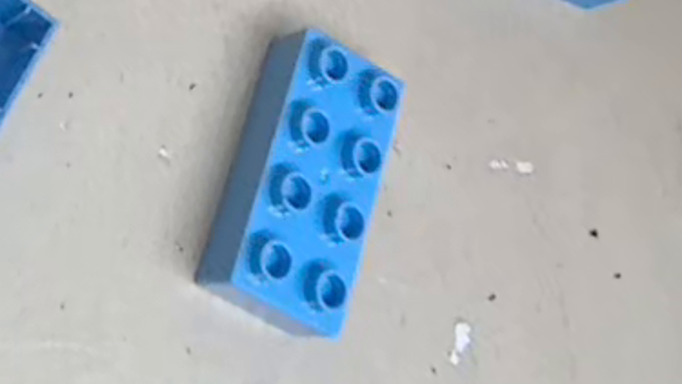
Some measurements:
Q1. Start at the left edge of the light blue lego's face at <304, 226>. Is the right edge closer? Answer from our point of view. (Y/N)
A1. N

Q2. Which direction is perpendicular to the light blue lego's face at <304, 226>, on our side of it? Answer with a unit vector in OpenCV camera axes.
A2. [0.49, -0.11, -0.86]

